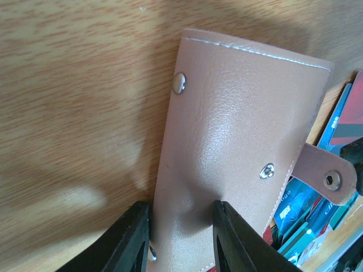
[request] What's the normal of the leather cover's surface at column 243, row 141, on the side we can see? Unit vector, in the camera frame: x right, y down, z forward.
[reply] (0.50, 0.41, -0.76)
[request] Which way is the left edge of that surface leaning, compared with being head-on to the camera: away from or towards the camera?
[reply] Towards
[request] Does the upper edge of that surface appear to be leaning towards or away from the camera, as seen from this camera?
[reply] Towards
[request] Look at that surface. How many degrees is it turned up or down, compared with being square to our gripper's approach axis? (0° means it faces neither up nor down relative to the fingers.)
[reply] 2 degrees down
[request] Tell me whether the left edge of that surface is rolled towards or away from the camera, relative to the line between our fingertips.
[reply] Towards
